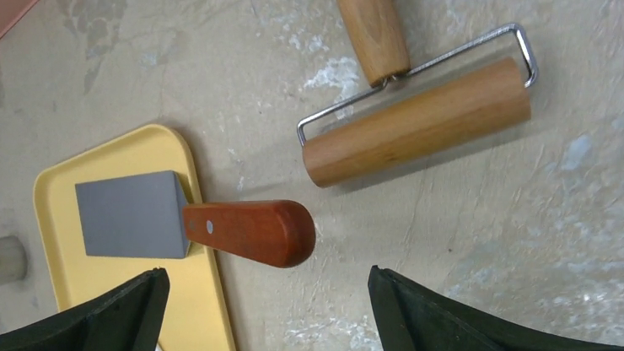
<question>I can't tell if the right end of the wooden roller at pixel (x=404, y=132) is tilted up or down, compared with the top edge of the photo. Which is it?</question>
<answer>up</answer>
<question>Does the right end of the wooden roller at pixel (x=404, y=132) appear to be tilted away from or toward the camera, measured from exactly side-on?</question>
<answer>toward</answer>
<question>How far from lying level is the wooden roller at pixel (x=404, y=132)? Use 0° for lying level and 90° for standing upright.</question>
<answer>0°</answer>
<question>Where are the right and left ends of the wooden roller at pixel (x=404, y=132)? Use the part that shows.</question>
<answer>(x=525, y=87) and (x=306, y=168)</answer>
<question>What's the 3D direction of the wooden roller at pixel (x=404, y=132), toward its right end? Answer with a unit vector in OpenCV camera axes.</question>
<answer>(0.86, -0.31, -0.40)</answer>
